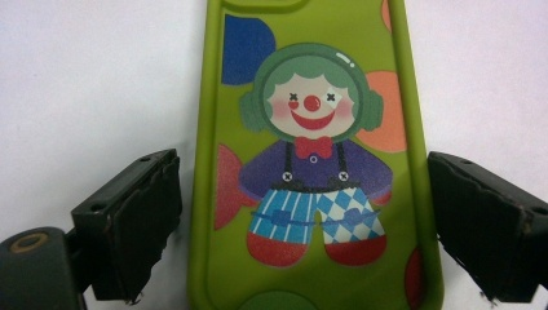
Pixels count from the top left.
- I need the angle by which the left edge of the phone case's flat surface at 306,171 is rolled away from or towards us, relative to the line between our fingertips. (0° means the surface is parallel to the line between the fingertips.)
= 0 deg.
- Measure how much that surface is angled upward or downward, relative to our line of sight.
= Upward by 11 deg.
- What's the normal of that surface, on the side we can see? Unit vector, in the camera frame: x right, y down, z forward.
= (0.00, -0.24, -0.97)
